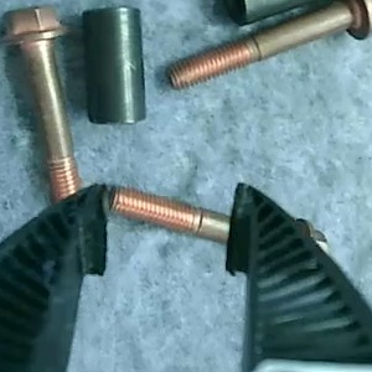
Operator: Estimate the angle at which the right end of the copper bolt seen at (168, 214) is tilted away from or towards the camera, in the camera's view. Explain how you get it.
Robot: Ends: right (229, 231); left (109, 198)
Axis, left to right (right, down, forward): x=0.93, y=0.26, z=0.26
Result: 14 degrees away from the camera.
